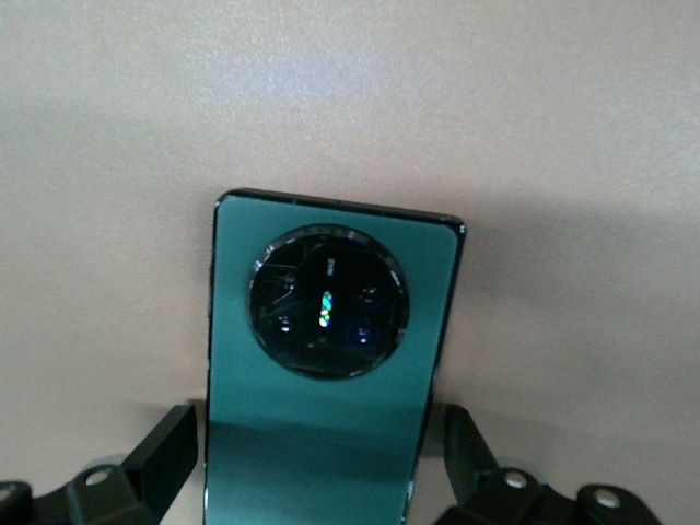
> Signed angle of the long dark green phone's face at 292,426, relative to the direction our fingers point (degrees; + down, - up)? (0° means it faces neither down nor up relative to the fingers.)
8
